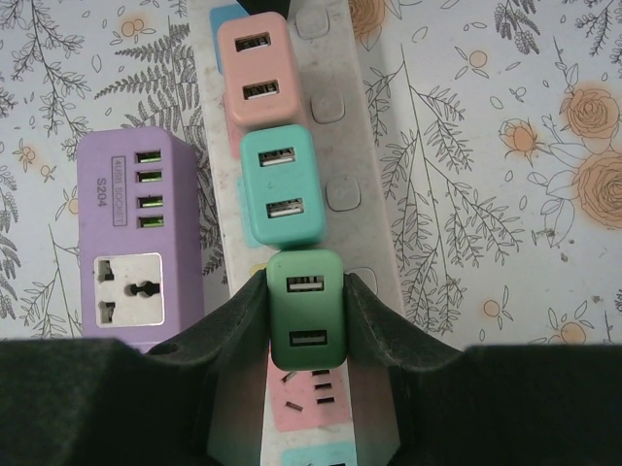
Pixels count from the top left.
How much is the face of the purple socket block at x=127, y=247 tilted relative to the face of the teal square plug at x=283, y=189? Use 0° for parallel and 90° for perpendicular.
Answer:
0°.
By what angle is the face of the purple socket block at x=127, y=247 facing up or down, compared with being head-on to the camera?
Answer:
Up by 1°.
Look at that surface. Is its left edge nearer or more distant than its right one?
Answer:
More distant.
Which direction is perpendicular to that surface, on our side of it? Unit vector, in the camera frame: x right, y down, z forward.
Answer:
(-0.07, -0.05, -1.00)
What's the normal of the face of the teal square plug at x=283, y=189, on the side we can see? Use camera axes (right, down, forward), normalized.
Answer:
(-0.08, -0.04, -1.00)
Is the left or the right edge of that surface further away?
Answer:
Left.
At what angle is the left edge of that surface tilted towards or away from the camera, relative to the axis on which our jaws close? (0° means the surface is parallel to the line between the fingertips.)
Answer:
Away by 4°.
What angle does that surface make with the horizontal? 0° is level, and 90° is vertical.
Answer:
0°.
